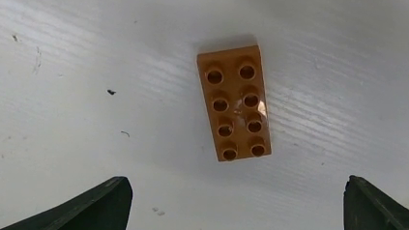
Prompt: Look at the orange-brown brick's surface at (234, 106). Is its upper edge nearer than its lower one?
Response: yes

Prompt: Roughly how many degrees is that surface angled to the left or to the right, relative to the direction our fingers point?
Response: right by 4°

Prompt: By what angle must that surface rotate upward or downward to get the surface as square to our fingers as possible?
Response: turn it down by 16°

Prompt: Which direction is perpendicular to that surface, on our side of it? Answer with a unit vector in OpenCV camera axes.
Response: [-0.01, 0.50, -0.86]

